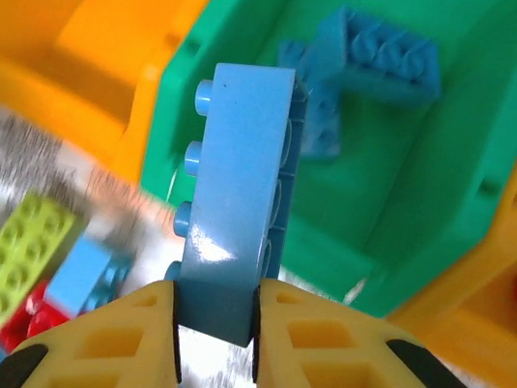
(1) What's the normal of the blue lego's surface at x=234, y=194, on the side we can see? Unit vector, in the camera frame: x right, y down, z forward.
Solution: [-0.12, 0.06, -0.99]
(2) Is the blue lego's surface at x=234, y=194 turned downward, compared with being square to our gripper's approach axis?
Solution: Nope
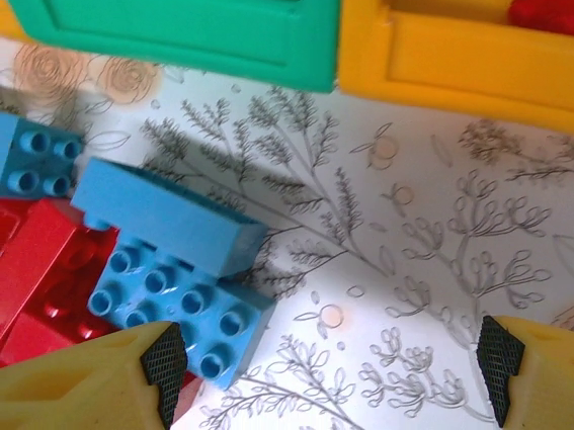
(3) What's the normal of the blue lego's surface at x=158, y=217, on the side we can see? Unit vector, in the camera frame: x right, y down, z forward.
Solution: [-0.24, -0.02, -0.97]
